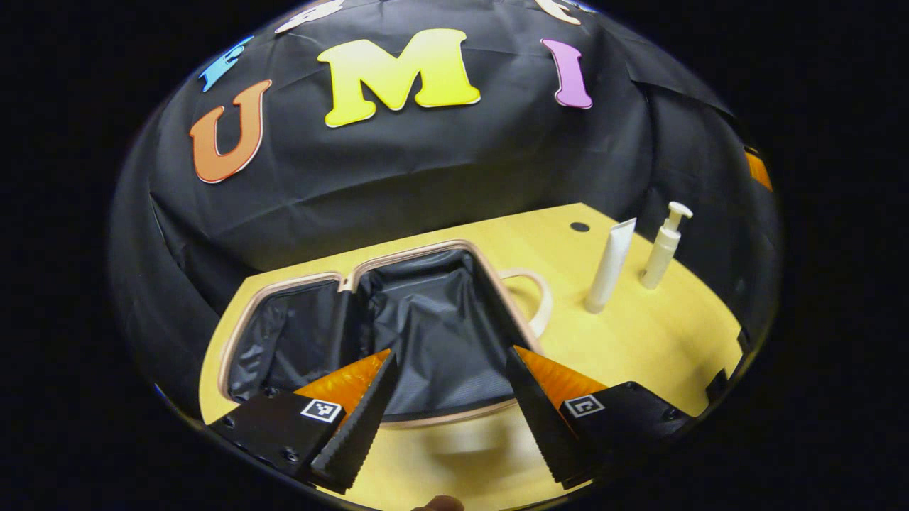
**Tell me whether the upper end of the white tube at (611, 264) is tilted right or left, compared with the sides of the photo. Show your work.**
Ends: upper (626, 215); lower (590, 312)
Result: Right

